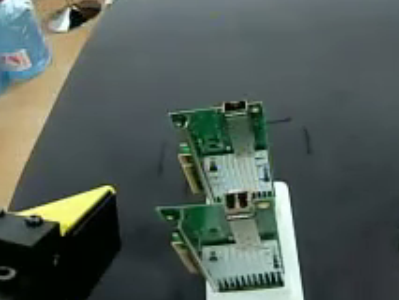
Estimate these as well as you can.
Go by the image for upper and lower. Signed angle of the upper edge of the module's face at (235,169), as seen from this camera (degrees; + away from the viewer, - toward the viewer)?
-47

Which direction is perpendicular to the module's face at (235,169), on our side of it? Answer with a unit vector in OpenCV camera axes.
[0.00, 0.69, -0.72]

